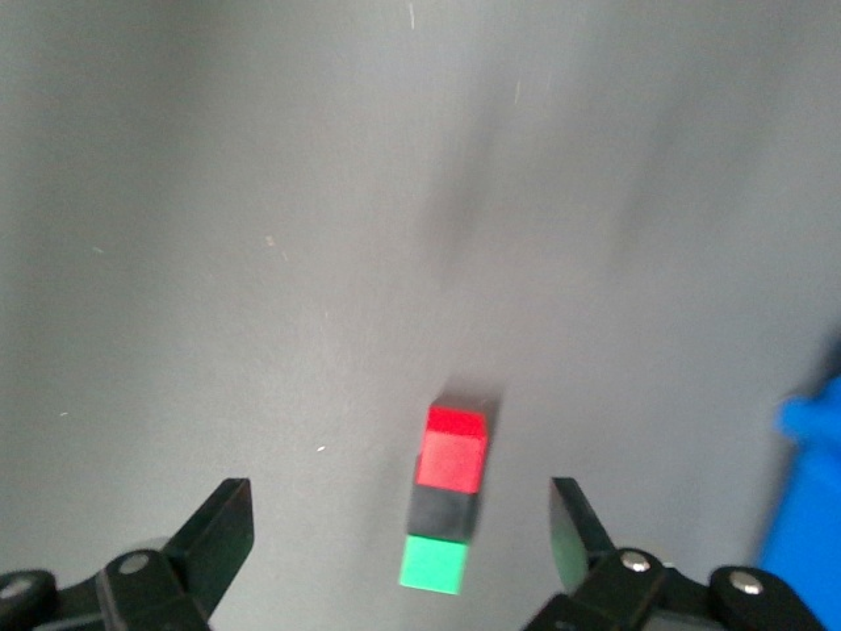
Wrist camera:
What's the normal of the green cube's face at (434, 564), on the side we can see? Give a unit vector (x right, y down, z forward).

[-0.03, 0.15, -0.99]

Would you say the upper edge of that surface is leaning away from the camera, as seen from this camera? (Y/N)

N

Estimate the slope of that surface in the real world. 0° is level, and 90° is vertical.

3 degrees

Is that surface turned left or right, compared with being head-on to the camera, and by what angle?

0 degrees

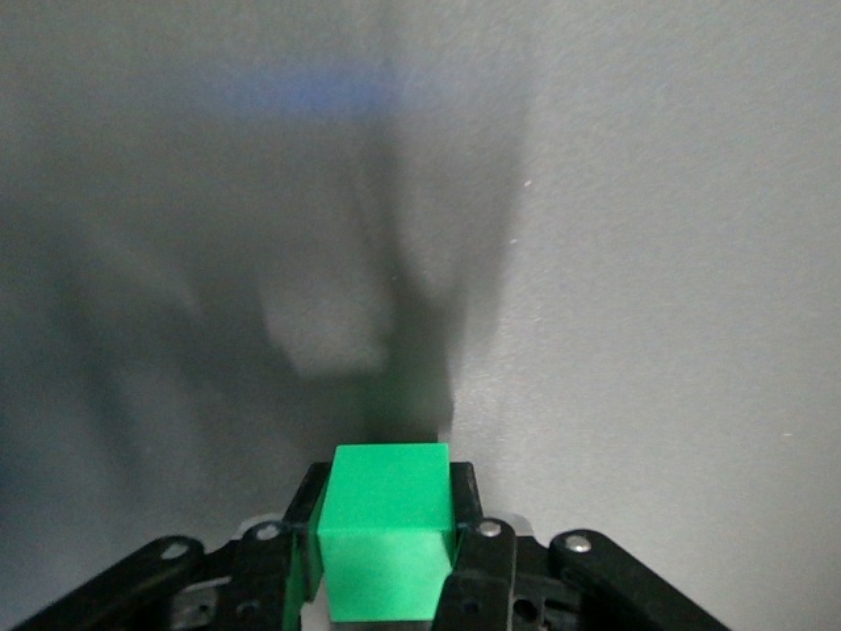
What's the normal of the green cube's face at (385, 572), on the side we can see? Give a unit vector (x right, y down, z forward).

[0.02, 0.37, -0.93]

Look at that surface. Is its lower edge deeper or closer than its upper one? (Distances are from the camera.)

deeper

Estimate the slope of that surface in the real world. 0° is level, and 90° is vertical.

6 degrees

